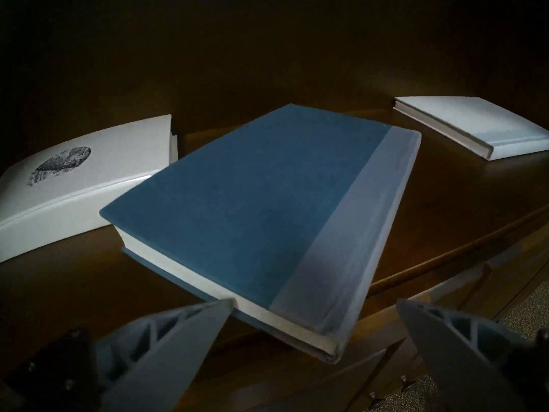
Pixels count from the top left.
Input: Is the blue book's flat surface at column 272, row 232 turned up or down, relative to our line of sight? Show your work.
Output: Normal (right, down, forward): (-0.07, -0.77, -0.64)
Result: Up.
